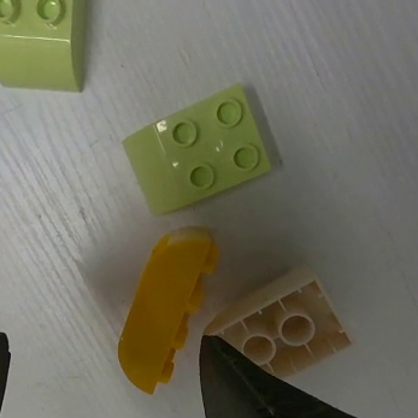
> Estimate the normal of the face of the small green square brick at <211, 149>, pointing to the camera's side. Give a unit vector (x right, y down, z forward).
(0.00, 0.12, -0.99)
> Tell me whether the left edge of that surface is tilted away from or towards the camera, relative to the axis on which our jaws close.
away from the camera
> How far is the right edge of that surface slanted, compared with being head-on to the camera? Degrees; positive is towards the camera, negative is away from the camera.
0
